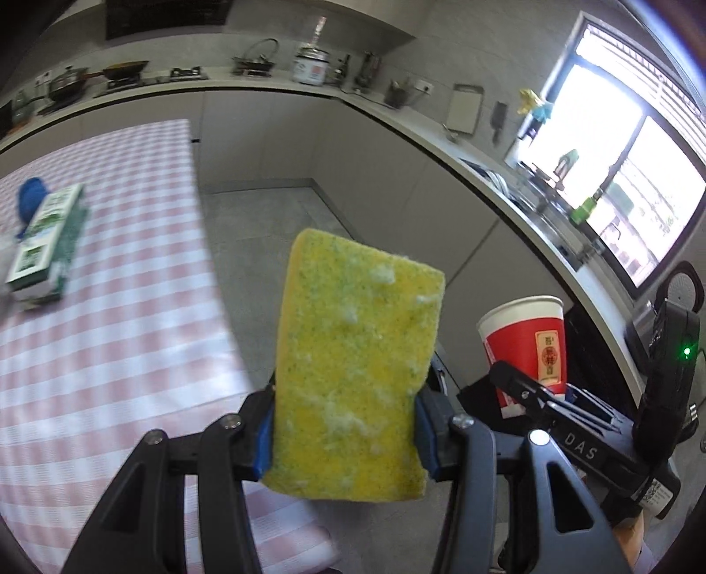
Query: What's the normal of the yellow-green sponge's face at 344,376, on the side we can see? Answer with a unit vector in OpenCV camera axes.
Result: (0.28, -0.25, -0.93)
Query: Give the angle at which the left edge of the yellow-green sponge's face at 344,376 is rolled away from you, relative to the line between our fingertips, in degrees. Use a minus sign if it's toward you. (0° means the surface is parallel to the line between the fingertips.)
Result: -14
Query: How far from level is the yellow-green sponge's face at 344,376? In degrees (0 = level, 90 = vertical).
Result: 27 degrees
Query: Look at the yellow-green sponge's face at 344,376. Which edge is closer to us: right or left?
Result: the left edge
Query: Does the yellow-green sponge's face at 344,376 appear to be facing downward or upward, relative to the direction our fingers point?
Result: upward
